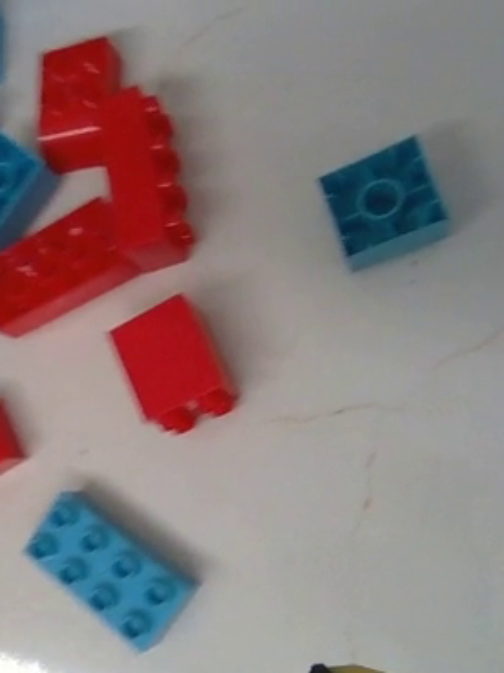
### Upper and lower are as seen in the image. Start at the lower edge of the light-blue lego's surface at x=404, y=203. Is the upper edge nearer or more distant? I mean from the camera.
More distant.

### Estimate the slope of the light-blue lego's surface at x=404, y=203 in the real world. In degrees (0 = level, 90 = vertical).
3 degrees.

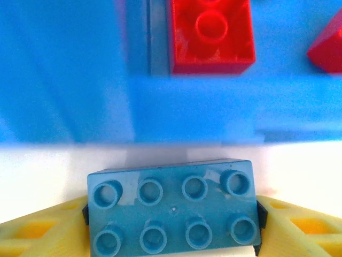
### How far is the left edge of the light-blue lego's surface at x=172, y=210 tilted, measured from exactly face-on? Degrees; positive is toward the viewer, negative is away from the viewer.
1

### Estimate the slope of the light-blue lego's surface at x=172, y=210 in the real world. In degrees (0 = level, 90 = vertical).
4 degrees.

